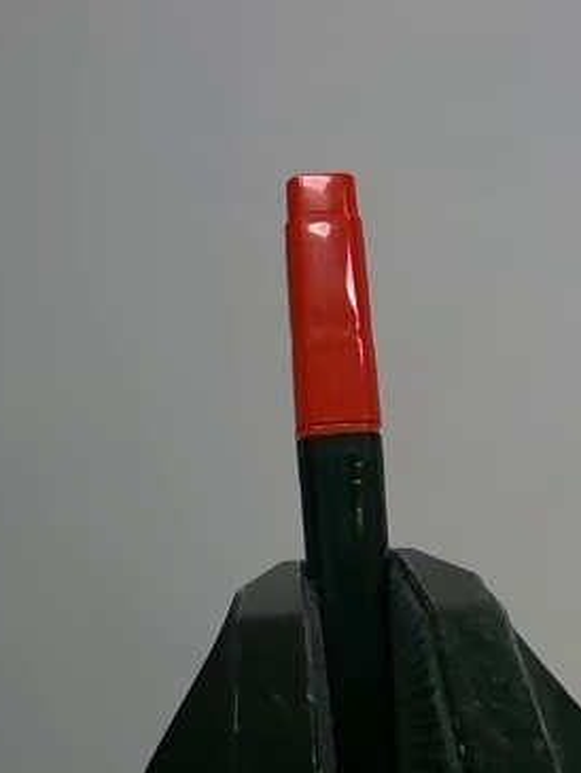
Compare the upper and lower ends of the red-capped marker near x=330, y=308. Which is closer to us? lower
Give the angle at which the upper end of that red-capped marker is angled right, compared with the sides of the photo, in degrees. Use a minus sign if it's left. -4
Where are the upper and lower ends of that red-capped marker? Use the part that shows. x=322, y=173 and x=338, y=435
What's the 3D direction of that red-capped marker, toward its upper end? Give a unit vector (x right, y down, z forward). x=-0.04, y=-0.92, z=0.39
